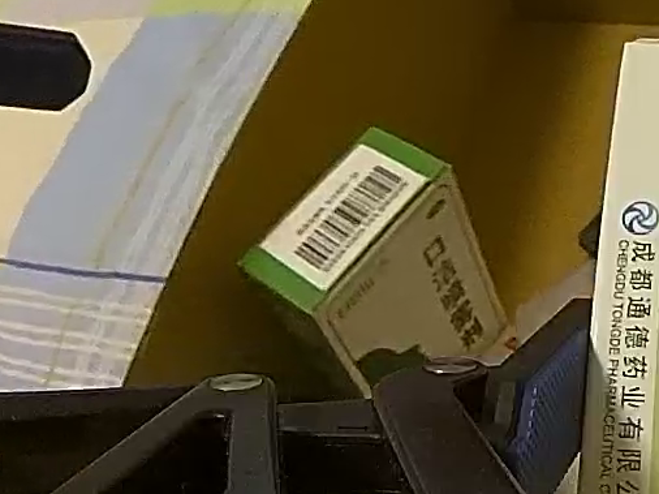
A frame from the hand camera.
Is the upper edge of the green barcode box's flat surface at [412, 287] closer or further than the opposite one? closer
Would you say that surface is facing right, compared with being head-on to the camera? yes
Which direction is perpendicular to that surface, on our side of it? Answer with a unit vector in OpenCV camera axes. x=0.66, y=0.37, z=-0.65
